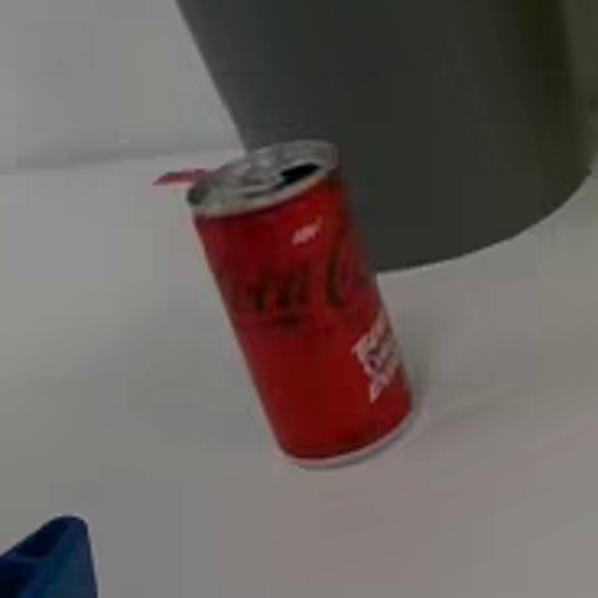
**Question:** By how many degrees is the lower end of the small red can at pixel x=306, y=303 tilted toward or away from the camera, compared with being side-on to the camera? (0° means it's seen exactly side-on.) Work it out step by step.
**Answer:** Ends: lower x=352, y=459; upper x=260, y=148
Axis, upper to lower (right, down, forward): [0.27, 0.88, 0.39]
Result: 24° away from the camera.

